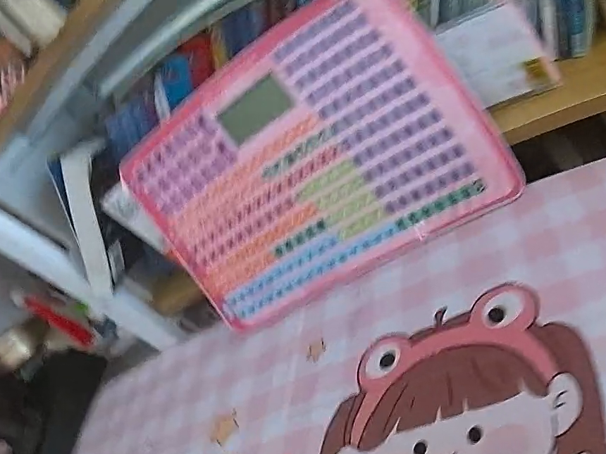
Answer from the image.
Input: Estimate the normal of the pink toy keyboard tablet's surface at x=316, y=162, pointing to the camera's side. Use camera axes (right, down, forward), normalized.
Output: x=-0.35, y=0.23, z=-0.91
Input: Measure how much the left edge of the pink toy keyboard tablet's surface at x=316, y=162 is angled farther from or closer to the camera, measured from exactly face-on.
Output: farther from the camera by 19°
